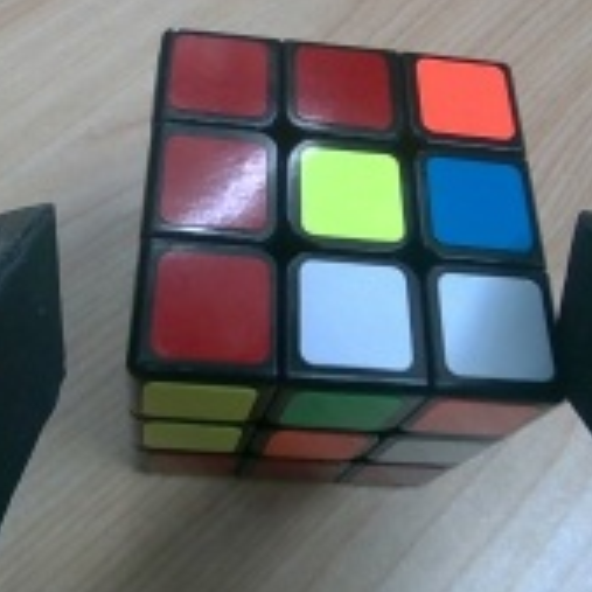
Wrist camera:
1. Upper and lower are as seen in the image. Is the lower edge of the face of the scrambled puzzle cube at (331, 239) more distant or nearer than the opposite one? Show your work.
Normal (right, down, forward): x=0.17, y=-0.40, z=-0.90
Result: nearer
